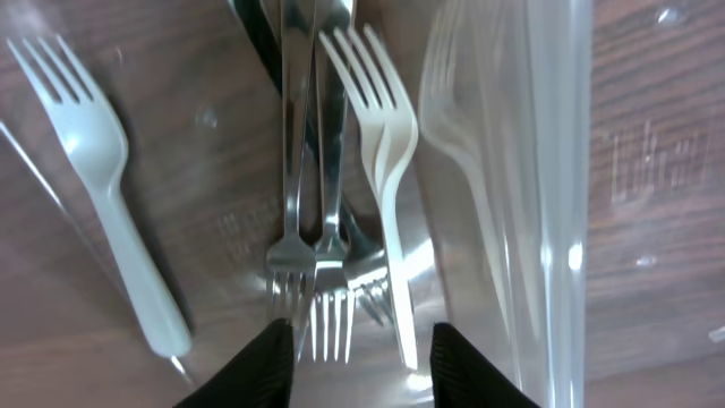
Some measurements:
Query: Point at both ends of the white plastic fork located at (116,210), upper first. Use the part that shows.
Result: (49,37) and (174,359)
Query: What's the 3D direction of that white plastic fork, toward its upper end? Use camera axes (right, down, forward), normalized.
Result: x=-0.04, y=-0.89, z=-0.45
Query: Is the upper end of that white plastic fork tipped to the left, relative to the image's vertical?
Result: Yep
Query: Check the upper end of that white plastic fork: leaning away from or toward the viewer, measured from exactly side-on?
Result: Toward
